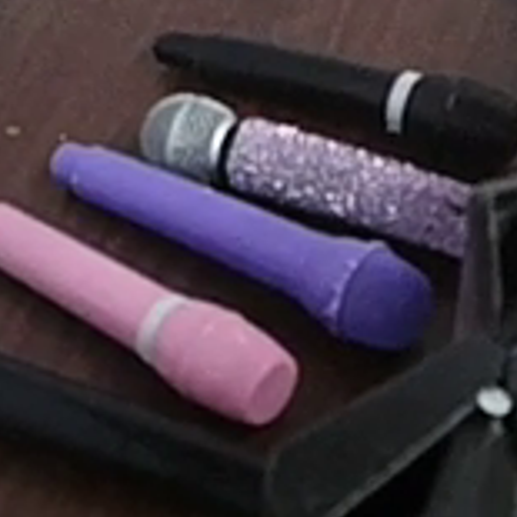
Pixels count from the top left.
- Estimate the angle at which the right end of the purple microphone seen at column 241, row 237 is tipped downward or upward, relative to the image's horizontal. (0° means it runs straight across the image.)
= downward by 23 degrees
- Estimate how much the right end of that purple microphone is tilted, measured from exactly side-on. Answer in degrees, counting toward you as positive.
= 34
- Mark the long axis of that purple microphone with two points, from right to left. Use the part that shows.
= column 428, row 321 and column 51, row 158
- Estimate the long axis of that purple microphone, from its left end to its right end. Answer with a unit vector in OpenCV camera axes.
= x=0.77, y=0.35, z=-0.53
